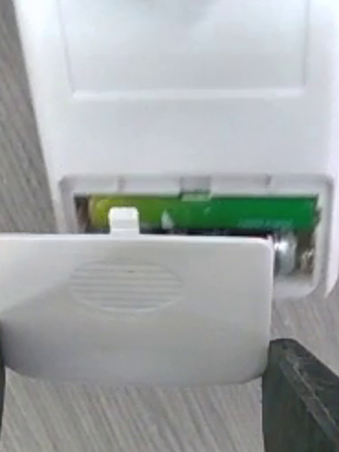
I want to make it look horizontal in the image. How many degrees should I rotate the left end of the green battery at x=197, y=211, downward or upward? turn it 3 deg down
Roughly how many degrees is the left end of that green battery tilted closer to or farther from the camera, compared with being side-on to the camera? 3 deg closer
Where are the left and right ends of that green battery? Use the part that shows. x=79, y=204 and x=317, y=219
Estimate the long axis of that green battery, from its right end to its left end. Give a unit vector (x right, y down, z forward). [-1.00, -0.06, -0.02]
